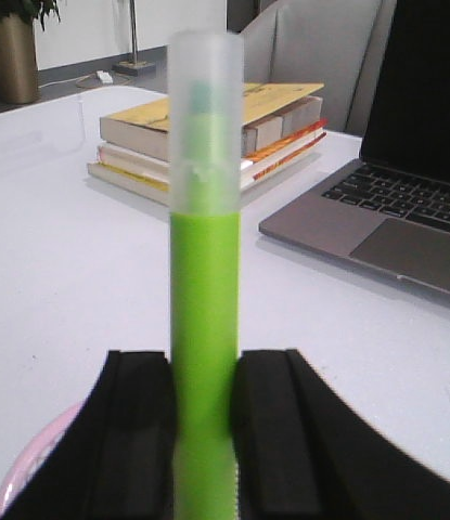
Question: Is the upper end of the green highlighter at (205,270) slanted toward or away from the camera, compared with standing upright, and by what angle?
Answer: 20 degrees away from the camera

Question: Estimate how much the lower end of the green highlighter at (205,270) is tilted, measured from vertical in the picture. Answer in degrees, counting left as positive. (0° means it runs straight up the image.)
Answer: 1

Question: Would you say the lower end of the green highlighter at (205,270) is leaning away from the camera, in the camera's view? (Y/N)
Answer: Y

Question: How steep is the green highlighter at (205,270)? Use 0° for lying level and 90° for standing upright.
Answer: 70 degrees

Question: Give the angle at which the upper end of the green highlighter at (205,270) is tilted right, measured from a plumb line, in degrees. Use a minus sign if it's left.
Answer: 0

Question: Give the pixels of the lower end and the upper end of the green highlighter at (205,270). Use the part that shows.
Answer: (202,519) and (207,31)

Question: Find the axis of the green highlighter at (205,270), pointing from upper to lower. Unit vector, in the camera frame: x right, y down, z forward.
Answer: x=-0.02, y=0.97, z=0.22

